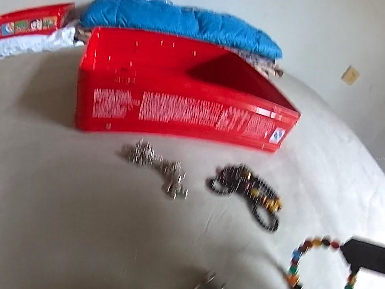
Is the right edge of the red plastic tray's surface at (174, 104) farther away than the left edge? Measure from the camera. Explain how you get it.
Normal (right, down, forward): [0.24, 0.61, -0.75]
Result: yes

